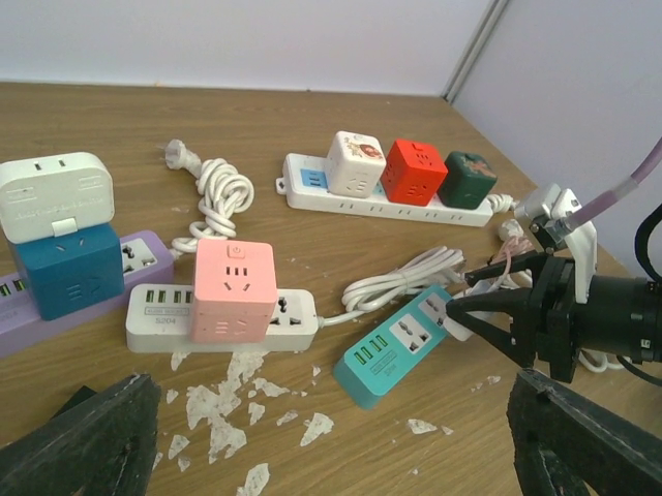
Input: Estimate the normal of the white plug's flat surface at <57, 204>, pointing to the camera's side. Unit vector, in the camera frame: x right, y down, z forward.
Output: x=0.62, y=0.68, z=-0.39
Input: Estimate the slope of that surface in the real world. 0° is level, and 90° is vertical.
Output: 89 degrees.
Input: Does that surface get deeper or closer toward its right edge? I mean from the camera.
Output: Deeper.
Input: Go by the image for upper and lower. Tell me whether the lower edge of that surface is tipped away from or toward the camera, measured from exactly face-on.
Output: Away.
